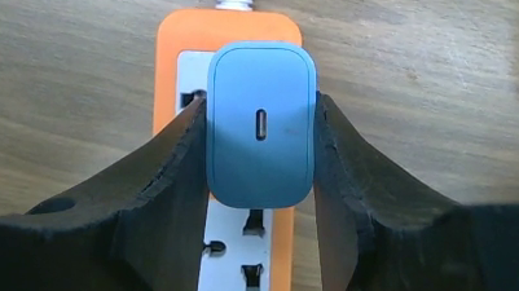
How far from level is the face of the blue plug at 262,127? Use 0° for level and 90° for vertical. 1 deg
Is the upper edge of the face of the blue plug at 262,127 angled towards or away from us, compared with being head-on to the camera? Towards
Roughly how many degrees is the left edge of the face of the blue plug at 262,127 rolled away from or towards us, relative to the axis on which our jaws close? 1 deg towards
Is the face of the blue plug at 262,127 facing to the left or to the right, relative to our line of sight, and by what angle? 1 deg left
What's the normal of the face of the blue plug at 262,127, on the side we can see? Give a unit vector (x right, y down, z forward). x=-0.02, y=0.20, z=-0.98
